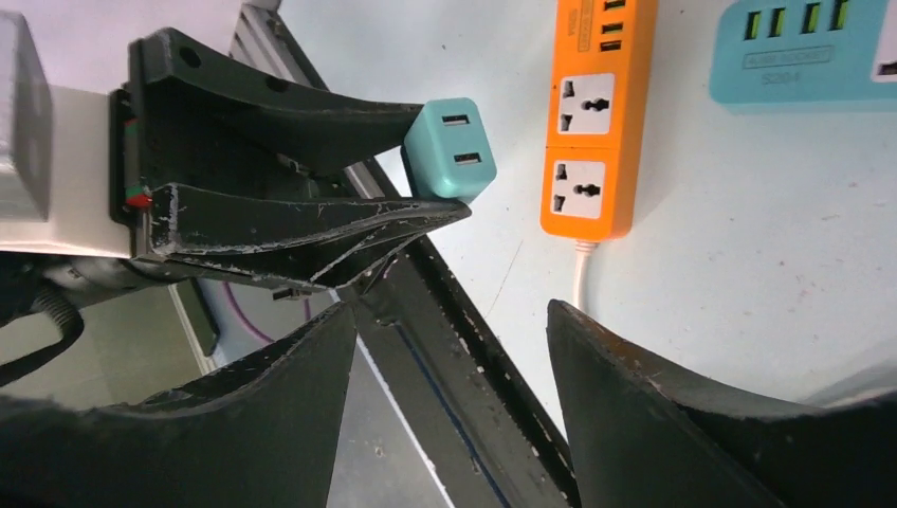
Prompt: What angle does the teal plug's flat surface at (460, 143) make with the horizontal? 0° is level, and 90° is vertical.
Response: 62°

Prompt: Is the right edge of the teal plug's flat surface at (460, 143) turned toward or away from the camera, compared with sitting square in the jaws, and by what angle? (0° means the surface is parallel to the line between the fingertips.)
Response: 19° away

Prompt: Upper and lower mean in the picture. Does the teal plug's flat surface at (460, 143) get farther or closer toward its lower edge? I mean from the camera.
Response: closer

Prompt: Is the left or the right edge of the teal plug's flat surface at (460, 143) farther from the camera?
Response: right

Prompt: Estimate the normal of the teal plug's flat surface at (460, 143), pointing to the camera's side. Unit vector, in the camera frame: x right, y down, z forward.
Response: (0.31, -0.20, -0.93)

